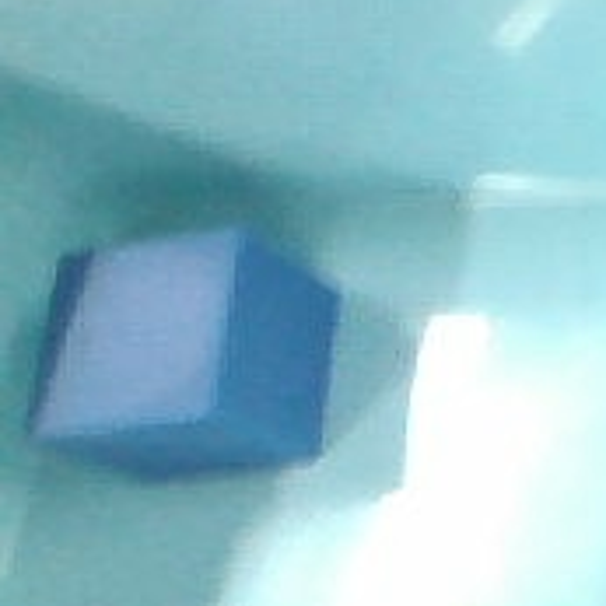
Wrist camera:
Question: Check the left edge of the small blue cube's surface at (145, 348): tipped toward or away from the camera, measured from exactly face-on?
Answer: away

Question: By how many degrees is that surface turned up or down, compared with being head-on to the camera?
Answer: up by 25°

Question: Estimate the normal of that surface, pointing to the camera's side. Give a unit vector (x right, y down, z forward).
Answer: x=-0.47, y=-0.37, z=-0.80

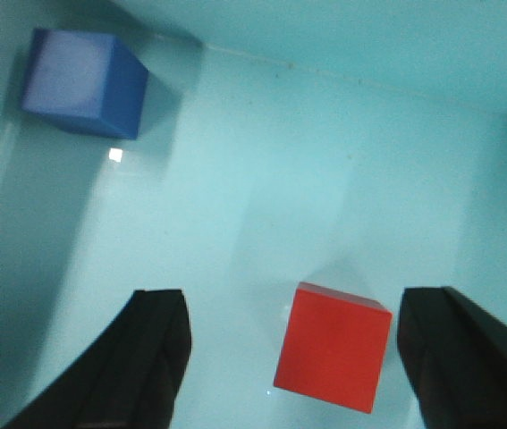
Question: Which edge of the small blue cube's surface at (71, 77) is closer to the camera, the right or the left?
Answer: right

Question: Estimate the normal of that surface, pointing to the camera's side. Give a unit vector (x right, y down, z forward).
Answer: x=-0.13, y=-0.12, z=-0.98

